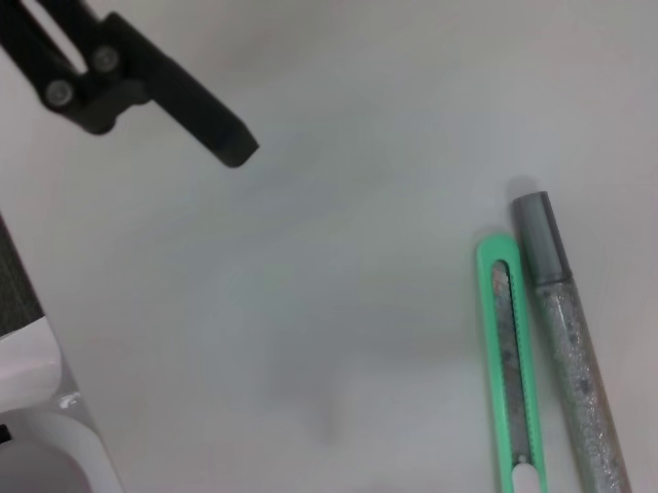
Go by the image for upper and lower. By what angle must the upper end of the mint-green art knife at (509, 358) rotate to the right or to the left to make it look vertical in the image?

Turn it to the right by 6°

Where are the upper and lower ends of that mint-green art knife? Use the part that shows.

(496, 235) and (524, 492)

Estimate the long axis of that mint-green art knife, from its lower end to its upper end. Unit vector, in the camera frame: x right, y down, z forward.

[-0.07, -0.99, 0.12]

